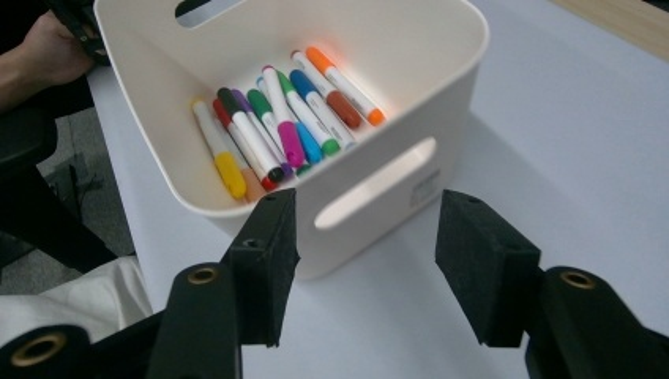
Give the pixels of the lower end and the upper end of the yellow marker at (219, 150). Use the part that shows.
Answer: (242, 198) and (195, 98)
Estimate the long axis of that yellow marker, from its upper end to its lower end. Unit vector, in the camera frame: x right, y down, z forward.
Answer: [0.48, 0.72, -0.50]
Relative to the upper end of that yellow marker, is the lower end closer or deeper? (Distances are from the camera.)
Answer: closer
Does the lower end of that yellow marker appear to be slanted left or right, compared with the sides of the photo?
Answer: right
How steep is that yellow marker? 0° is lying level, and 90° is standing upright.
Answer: 0 deg
